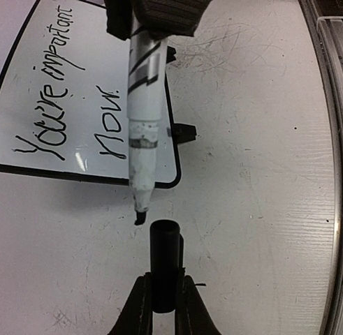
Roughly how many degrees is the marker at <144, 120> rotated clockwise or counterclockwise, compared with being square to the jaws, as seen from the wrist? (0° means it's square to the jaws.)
clockwise by 4 degrees
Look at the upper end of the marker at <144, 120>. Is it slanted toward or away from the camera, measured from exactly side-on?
toward the camera
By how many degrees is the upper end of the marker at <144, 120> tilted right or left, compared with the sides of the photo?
right by 2 degrees
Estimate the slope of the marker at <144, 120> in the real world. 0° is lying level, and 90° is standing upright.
38 degrees
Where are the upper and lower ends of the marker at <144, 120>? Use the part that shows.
<149, 16> and <142, 225>
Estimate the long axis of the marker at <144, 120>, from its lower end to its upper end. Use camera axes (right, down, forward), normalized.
(0.07, -0.91, -0.41)
